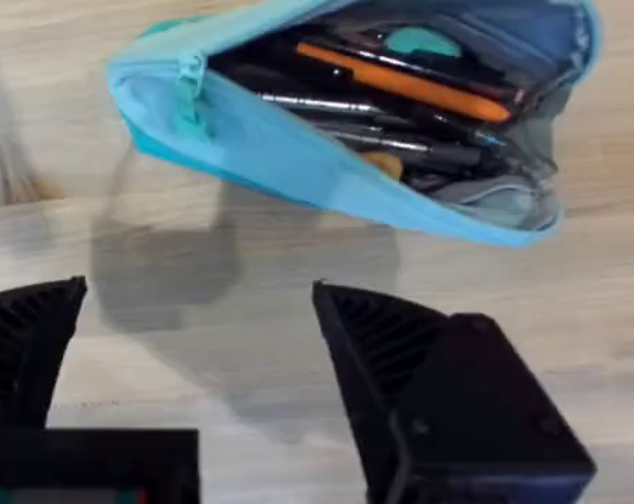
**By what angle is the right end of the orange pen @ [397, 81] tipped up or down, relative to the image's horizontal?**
Down by 19 degrees.

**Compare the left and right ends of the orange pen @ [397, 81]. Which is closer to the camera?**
Left.

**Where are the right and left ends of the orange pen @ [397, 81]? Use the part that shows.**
[508, 119] and [296, 46]

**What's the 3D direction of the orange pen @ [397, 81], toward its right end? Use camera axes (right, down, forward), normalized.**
[0.90, 0.28, 0.33]

